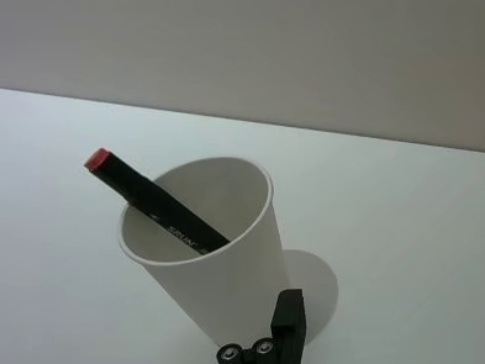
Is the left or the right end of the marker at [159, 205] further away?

Right.

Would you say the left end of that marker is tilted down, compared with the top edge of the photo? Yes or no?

No.

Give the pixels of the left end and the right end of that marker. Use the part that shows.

[91, 156] and [221, 250]

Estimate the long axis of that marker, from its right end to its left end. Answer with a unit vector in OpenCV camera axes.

(-0.70, -0.61, -0.37)

